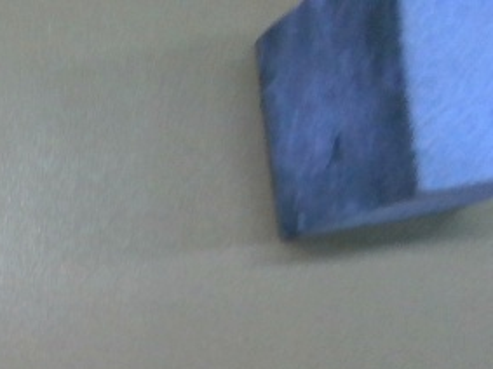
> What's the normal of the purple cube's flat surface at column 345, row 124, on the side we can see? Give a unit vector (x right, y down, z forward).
x=-0.88, y=0.13, z=-0.46
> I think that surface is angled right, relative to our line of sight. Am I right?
No
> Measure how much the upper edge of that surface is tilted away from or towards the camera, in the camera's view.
9° towards the camera
